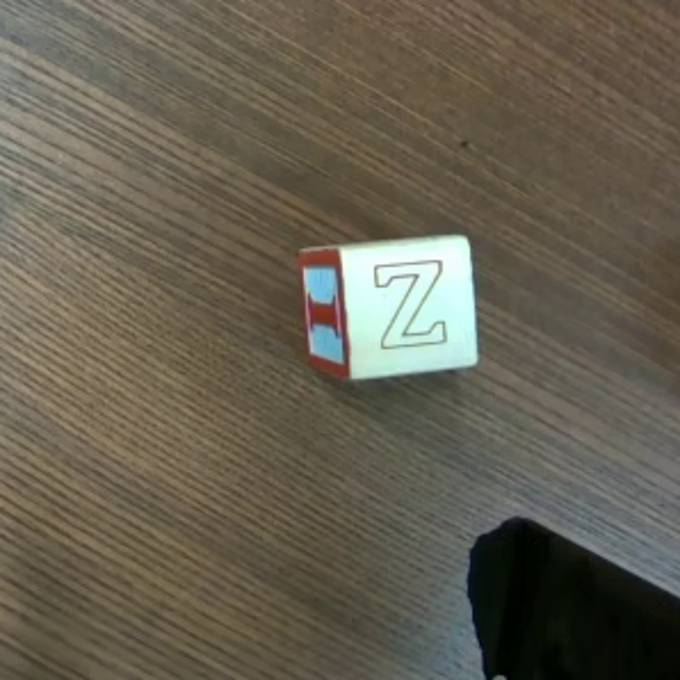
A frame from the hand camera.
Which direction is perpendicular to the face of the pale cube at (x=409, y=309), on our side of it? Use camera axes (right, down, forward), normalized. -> (0.34, 0.11, -0.93)
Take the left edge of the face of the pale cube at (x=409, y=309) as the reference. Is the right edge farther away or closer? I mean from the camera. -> Farther away.
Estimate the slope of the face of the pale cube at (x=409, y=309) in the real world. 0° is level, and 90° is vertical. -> 2 degrees.
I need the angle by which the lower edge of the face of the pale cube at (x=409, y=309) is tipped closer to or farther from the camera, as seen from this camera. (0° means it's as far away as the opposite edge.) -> Farther from the camera by 5 degrees.
